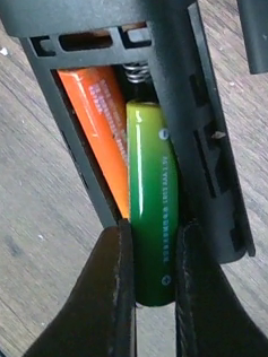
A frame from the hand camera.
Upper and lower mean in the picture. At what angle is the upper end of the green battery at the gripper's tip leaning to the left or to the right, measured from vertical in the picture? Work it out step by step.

Ends: upper (146, 101); lower (158, 305)
Result: 3 degrees left

